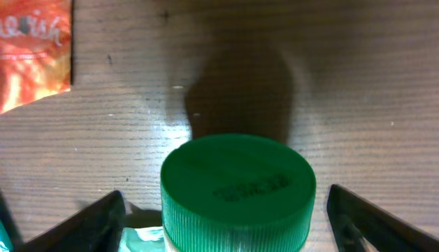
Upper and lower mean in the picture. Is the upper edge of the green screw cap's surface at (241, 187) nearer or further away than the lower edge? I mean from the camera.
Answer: further away
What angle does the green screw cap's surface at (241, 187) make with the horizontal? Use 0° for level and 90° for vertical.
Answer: 86 degrees
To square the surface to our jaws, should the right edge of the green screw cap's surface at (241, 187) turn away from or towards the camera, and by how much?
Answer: turn it 2 degrees towards the camera
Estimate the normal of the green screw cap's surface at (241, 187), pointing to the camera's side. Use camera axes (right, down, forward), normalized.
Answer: x=0.03, y=-0.89, z=-0.46
